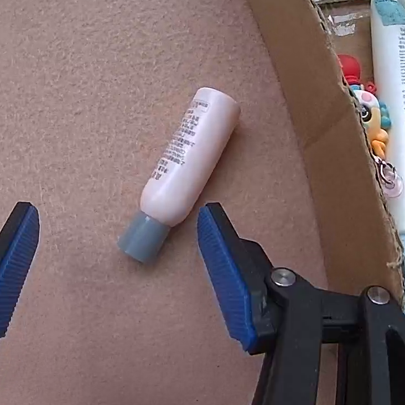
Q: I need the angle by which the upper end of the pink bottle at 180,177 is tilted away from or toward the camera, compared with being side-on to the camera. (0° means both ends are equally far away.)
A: 0°
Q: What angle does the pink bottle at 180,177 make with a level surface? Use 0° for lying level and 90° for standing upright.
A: 5°
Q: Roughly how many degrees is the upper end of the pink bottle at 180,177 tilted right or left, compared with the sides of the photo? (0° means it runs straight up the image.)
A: 30° right
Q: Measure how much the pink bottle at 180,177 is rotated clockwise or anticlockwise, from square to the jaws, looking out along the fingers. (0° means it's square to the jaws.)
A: 31° clockwise
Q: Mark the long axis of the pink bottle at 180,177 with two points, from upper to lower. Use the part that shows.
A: 226,94 and 130,258
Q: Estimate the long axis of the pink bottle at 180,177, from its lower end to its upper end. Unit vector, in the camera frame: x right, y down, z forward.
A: (0.50, -0.86, -0.03)
